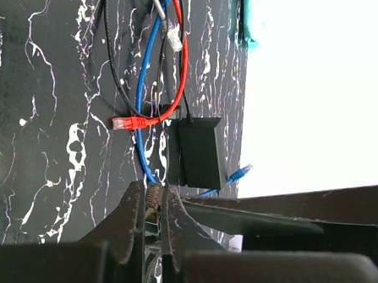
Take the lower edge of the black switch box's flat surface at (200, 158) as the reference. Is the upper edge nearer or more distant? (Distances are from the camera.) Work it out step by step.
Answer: Normal (right, down, forward): x=-0.34, y=0.48, z=-0.81
Result: Nearer.
